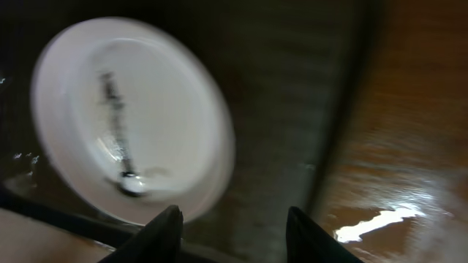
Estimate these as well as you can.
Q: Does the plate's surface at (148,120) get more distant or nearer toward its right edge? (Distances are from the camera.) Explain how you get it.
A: Normal (right, down, forward): [-0.23, 0.31, -0.92]
Result: nearer
